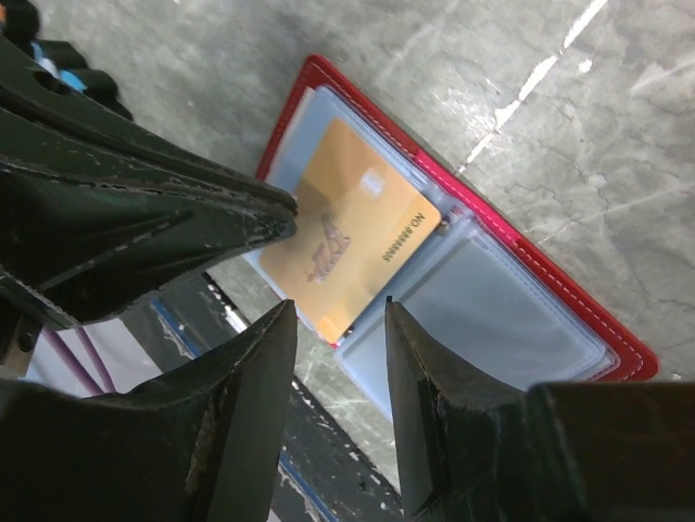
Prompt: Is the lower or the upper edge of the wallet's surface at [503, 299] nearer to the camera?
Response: The upper edge

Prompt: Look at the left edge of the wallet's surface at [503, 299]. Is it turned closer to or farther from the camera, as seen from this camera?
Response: Farther from the camera

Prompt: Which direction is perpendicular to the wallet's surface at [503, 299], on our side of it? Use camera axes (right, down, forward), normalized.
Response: [-0.55, 0.37, -0.75]

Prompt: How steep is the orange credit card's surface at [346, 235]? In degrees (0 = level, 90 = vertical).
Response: 0 degrees

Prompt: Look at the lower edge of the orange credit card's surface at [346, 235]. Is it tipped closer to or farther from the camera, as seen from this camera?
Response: Farther from the camera

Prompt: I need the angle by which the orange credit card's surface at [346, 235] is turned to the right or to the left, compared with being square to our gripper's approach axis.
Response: To the left by 36 degrees

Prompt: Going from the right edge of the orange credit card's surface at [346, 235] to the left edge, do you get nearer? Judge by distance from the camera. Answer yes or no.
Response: No

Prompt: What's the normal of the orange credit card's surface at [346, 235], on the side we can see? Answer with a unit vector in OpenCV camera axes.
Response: [-0.57, 0.33, -0.75]

